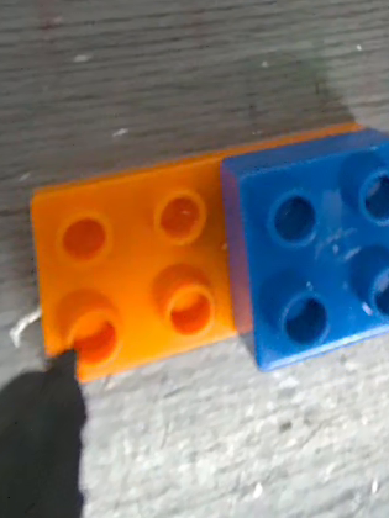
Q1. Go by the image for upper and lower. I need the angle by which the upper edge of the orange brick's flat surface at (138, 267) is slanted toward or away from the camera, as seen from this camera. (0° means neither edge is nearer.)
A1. 13° toward

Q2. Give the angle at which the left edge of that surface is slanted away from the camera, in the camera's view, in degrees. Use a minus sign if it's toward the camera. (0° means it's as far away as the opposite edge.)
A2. -7

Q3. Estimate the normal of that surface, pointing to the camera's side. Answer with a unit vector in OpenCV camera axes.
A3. [0.18, 0.22, -0.96]

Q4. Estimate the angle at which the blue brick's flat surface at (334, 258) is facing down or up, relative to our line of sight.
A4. 13° down

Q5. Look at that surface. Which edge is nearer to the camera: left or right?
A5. left

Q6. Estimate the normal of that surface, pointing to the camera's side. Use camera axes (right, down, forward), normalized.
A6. [0.14, 0.21, -0.97]

